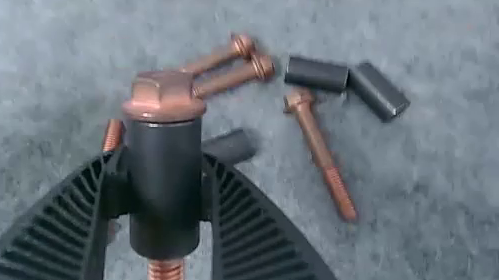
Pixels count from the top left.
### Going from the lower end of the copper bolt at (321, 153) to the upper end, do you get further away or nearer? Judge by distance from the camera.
further away

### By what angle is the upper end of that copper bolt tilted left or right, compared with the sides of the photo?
25 degrees left

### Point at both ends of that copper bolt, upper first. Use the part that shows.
(292, 91) and (352, 221)

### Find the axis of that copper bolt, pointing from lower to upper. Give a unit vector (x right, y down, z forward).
x=-0.35, y=-0.90, z=0.24

